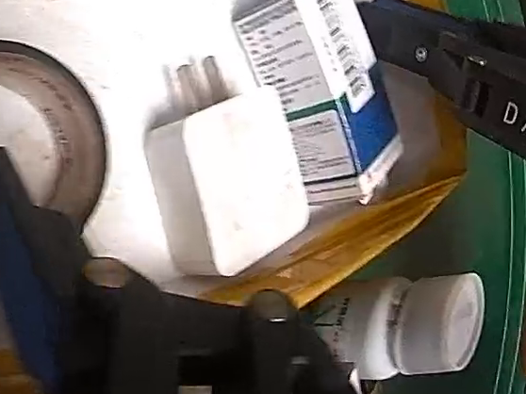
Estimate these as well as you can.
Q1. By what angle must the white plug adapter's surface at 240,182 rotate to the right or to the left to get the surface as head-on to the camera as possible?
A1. Turn it 41 degrees left

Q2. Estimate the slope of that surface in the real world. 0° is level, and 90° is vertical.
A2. 3 degrees

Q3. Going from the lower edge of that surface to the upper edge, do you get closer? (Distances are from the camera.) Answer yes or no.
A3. No

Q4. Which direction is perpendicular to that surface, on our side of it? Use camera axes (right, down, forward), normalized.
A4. x=0.68, y=-0.09, z=-0.73

